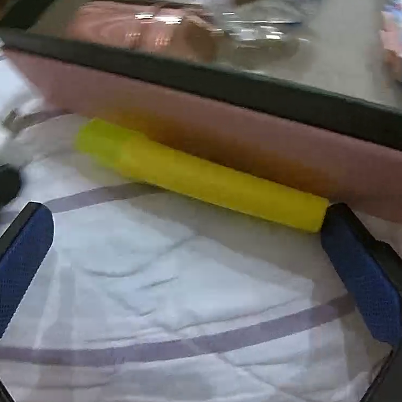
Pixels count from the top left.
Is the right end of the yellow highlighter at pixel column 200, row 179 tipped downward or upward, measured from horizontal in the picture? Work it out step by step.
Ends: right column 324, row 218; left column 78, row 135
Result: down

